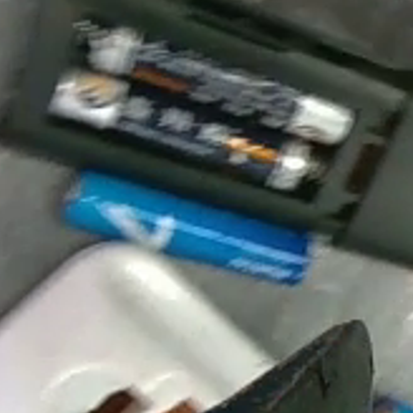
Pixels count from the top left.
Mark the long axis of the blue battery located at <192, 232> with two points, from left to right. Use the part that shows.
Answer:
<67, 194> and <307, 266>
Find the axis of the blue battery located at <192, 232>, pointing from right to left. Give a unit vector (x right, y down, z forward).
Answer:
x=-0.94, y=-0.31, z=-0.16
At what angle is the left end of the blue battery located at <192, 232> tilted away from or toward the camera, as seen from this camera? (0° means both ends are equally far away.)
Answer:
9 degrees toward the camera
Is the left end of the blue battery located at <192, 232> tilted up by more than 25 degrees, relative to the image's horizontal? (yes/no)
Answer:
no
